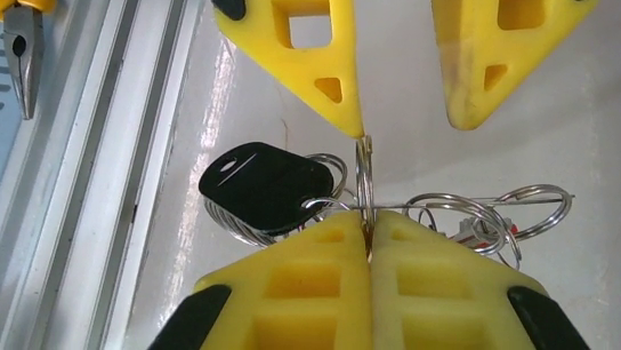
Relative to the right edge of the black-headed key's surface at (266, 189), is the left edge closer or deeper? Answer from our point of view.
deeper
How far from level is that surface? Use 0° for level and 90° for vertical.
46 degrees
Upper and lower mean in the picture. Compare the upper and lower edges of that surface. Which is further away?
upper
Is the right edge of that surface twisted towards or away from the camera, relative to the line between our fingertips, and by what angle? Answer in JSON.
{"direction": "towards", "degrees": 9}
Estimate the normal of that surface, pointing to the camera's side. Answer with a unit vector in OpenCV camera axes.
x=-0.22, y=-0.75, z=-0.62
